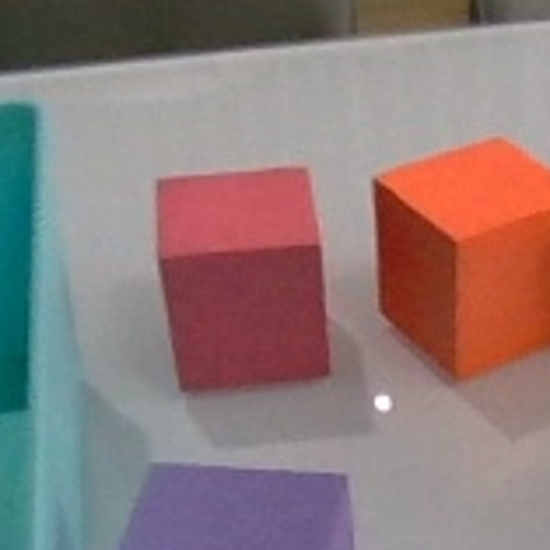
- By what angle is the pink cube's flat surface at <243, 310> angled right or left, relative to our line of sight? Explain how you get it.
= Normal (right, down, forward): (0.10, 0.53, -0.84)
Result: 6° right
